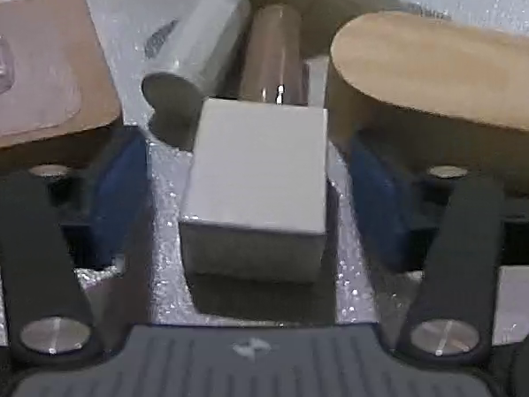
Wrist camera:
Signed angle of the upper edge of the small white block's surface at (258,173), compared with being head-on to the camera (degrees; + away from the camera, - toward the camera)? 40
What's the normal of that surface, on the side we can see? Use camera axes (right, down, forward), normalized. (0.04, -0.61, -0.79)
